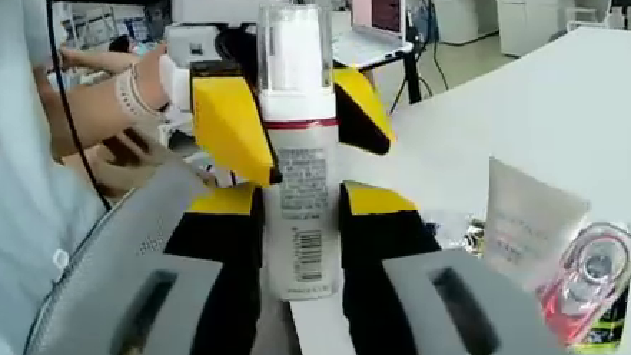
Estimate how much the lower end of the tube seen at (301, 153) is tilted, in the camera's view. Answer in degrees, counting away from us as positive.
13
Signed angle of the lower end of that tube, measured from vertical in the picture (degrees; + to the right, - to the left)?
3
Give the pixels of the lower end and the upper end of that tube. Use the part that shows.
(309, 299) and (294, 4)
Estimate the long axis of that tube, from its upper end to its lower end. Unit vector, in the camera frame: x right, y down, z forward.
x=0.05, y=0.97, z=0.25
